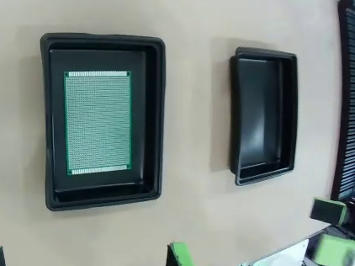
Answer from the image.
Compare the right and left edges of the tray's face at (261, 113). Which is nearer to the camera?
the left edge
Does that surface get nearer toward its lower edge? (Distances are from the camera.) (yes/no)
no
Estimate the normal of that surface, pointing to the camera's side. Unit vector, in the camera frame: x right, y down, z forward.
[0.50, 0.16, -0.85]
